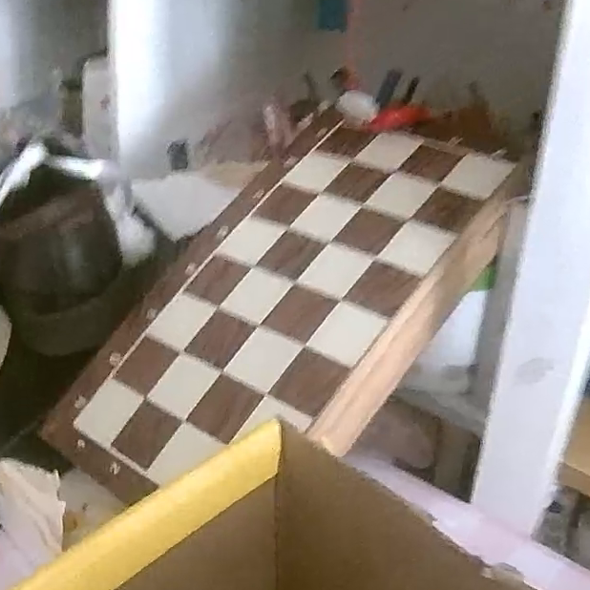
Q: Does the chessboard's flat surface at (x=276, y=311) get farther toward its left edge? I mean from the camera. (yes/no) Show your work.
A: Normal (right, down, forward): (-0.31, -0.62, -0.72)
Result: Yes
